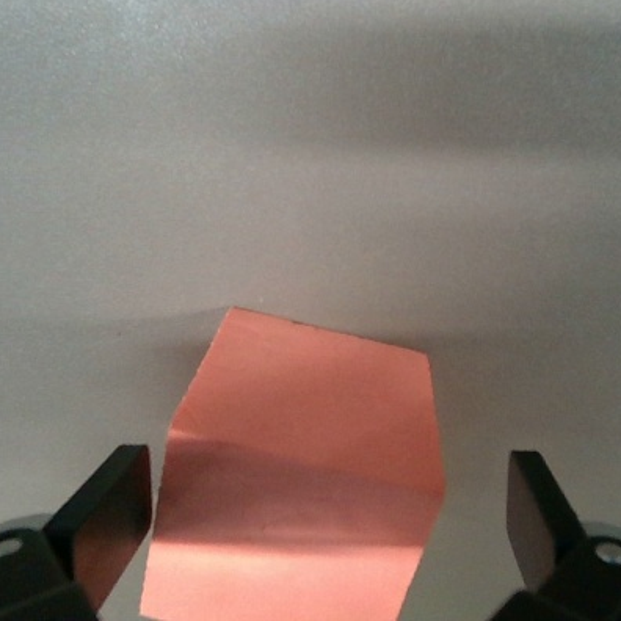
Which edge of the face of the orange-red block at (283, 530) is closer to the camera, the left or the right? The right edge
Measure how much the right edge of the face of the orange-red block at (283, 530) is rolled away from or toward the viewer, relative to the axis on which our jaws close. 1 degree toward the viewer
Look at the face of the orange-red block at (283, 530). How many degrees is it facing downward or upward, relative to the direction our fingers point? 14 degrees downward
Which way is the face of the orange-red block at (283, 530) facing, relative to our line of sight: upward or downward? Downward
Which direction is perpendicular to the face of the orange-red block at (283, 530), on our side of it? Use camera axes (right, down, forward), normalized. (-0.10, 0.41, -0.91)
